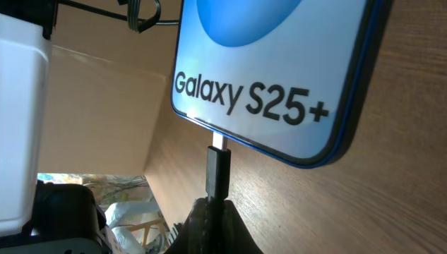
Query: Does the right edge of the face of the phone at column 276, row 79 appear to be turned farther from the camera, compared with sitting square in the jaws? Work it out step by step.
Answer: Normal (right, down, forward): [-0.70, -0.01, -0.71]
Line between the fingertips: [1.00, 0.01, 0.01]
Result: Nope.
